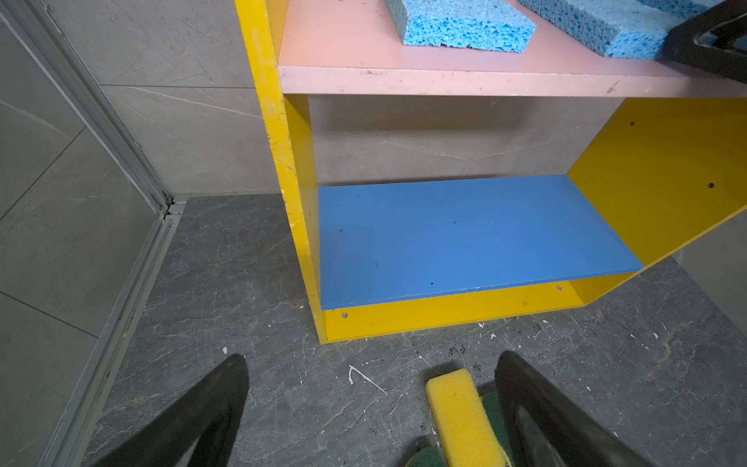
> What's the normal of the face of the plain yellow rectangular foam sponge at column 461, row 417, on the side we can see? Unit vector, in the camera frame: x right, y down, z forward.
(0.07, -0.60, -0.80)
